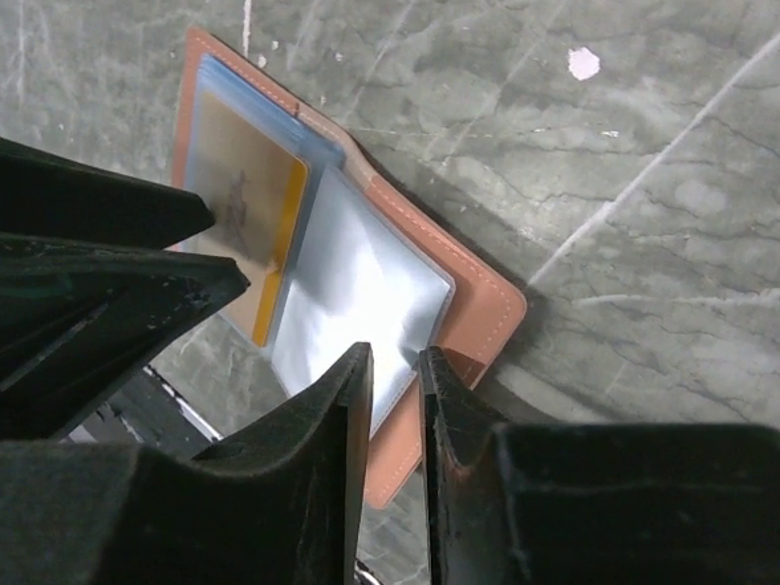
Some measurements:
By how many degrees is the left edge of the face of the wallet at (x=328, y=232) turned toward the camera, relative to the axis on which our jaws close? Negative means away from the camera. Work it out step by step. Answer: Normal (right, down, forward): [-0.62, 0.27, -0.74]
Line between the fingertips: [1.00, 0.01, -0.05]
Result: -35
